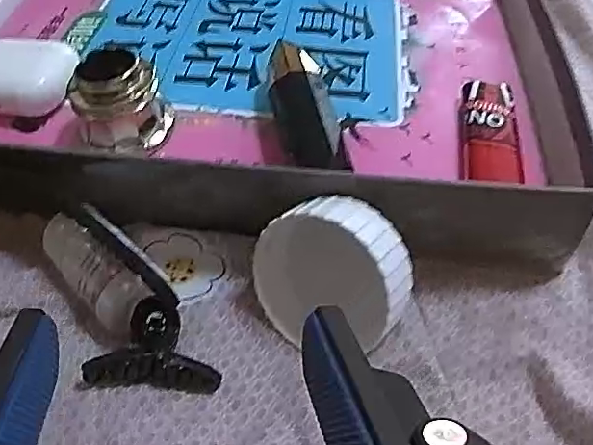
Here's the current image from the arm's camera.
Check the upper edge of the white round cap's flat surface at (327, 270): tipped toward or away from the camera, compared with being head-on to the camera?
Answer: Toward
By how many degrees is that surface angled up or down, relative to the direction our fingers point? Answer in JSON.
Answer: {"direction": "down", "degrees": 7}
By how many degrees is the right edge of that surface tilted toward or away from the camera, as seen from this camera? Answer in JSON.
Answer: {"direction": "toward", "degrees": 33}
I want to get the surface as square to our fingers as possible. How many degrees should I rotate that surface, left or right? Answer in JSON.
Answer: {"turn": "right", "degrees": 43}
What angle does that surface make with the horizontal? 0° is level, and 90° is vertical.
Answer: 67°
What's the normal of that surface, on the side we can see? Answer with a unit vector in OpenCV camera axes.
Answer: [-0.54, 0.34, -0.77]
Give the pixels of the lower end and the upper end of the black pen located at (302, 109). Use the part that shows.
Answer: (322, 177) and (281, 41)
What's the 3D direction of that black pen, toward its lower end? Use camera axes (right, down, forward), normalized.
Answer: [0.18, 0.80, -0.58]
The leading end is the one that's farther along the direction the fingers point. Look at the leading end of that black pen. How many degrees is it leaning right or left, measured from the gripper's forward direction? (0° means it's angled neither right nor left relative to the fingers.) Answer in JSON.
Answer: {"direction": "left", "degrees": 4}
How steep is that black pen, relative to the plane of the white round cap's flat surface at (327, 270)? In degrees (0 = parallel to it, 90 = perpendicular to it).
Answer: 38°
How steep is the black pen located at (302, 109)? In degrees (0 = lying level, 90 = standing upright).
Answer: 1°
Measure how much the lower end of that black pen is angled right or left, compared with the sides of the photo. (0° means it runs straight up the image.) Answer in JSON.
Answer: {"direction": "right", "degrees": 16}
